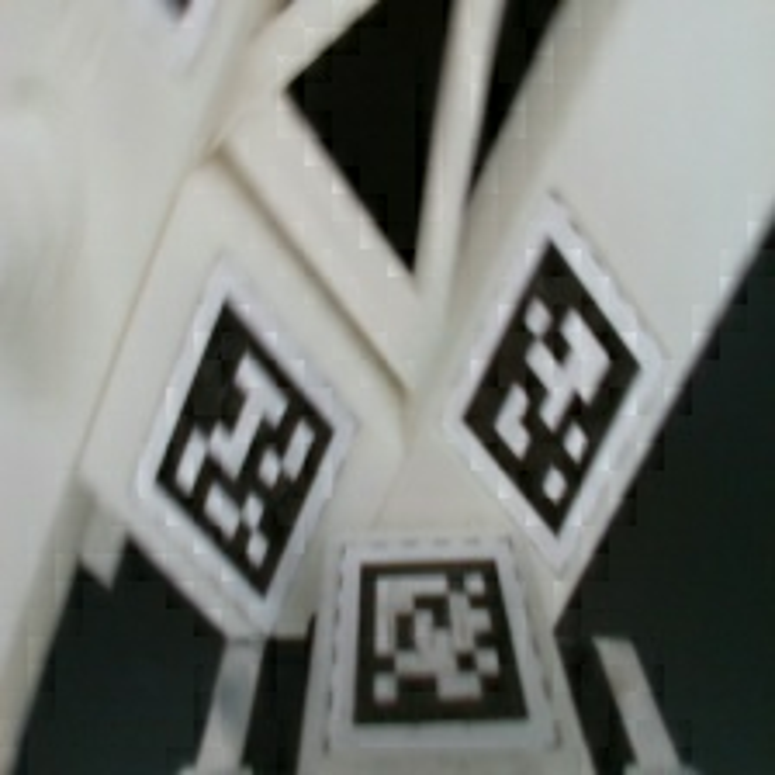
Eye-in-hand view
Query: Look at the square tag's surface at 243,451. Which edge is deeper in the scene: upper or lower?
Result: Lower
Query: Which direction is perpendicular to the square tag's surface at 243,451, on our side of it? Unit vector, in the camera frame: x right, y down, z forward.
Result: (0.07, 0.27, -0.96)
